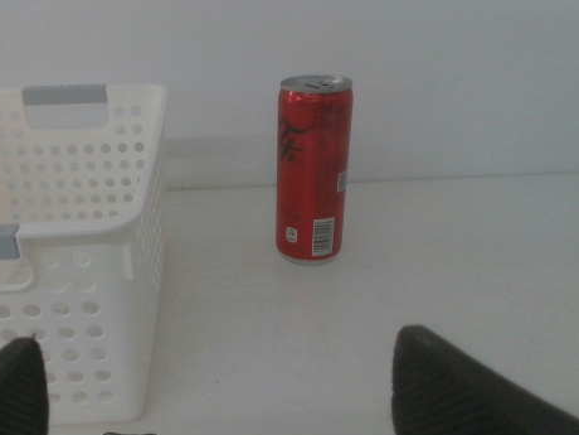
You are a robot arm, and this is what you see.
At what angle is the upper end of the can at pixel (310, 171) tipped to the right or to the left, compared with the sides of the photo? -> 0°.
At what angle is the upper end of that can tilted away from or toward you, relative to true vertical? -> Toward by 6°.
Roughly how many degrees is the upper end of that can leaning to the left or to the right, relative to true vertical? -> Left by 1°.
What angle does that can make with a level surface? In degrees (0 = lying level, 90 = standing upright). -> 84°.
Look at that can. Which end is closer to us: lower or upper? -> Upper.
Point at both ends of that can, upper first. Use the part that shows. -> (311, 75) and (309, 264)
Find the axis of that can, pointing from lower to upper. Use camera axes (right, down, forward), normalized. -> (-0.01, -0.84, -0.54)
